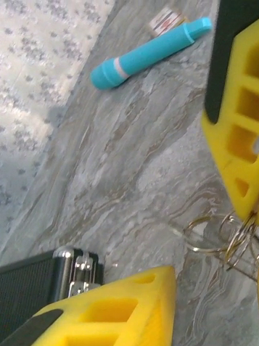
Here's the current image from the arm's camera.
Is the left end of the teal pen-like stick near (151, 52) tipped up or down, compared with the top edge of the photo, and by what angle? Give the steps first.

Ends: left (93, 83); right (210, 21)
Result: down by 28°

